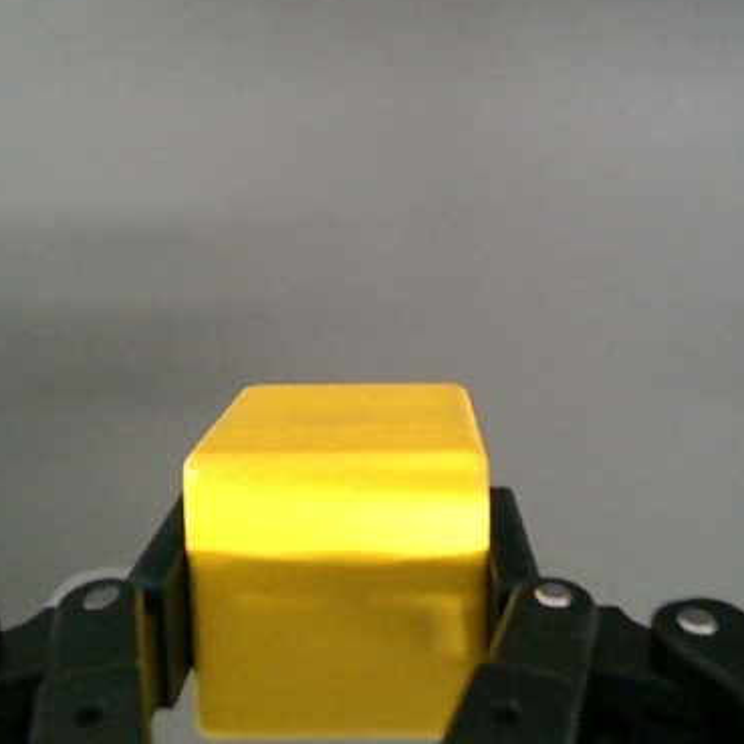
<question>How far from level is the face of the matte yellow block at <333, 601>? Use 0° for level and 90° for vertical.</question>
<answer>11°</answer>
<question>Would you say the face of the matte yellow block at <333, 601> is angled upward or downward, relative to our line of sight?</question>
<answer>Down</answer>
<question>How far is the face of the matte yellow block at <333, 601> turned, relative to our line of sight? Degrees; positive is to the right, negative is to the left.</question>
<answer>-3</answer>
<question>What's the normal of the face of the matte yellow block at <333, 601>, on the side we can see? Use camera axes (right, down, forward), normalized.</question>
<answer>[0.00, 0.19, -0.98]</answer>
